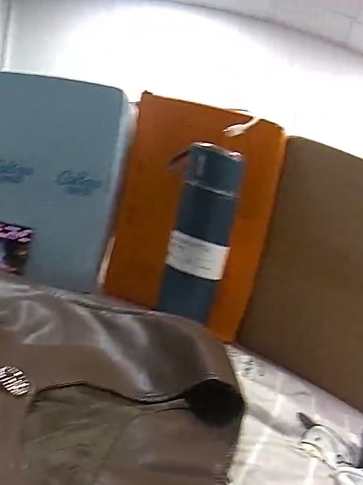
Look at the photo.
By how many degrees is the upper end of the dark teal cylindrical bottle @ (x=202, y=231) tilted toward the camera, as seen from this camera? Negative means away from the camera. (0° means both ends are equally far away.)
4
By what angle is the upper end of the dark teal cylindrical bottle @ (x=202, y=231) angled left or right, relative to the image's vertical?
12° right.
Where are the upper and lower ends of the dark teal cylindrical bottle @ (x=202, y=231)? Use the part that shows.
(x=218, y=145) and (x=180, y=317)
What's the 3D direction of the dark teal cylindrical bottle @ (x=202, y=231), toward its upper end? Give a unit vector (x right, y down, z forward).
x=0.25, y=-0.96, z=-0.10
